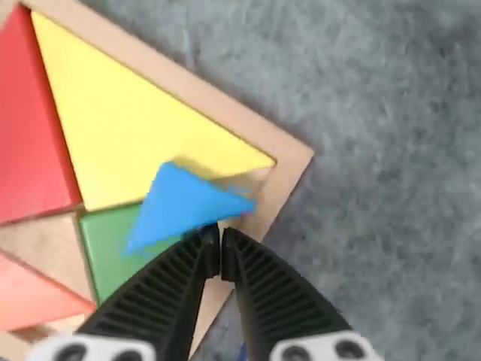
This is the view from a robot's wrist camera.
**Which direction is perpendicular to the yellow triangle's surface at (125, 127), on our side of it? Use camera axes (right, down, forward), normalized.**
[0.06, 0.08, -0.99]

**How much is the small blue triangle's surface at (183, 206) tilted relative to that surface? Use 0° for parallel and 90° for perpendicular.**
2 degrees

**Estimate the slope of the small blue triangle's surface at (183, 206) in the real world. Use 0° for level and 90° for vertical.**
3 degrees

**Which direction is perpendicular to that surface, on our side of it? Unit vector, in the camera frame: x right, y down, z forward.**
[0.07, 0.05, -1.00]

